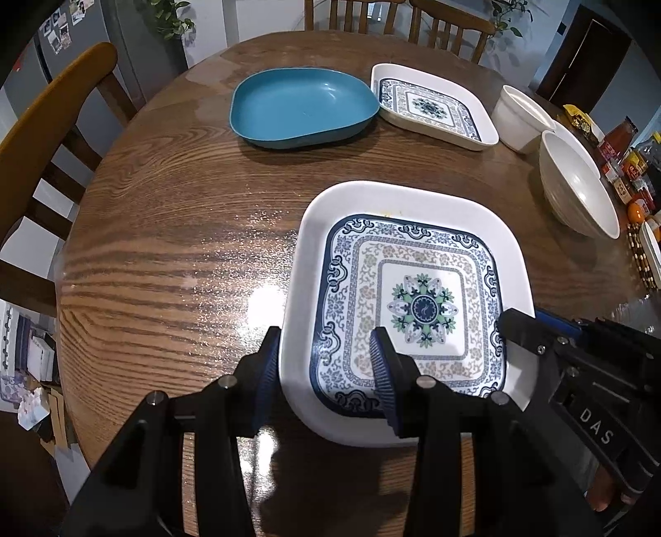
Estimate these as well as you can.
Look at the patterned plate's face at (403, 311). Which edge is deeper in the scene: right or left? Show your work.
Normal (right, down, forward): [0.07, -0.37, -0.93]
Result: The right edge.
